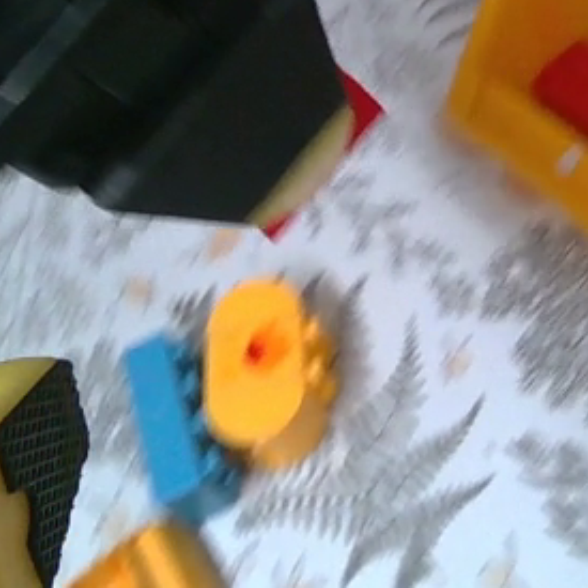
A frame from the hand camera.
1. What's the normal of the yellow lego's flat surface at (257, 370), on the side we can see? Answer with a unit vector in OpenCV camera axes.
(-0.32, -0.42, -0.85)
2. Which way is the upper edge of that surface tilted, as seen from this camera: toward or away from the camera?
away
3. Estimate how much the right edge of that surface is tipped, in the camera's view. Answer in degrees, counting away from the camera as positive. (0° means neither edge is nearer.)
-22
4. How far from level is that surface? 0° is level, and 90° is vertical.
1°
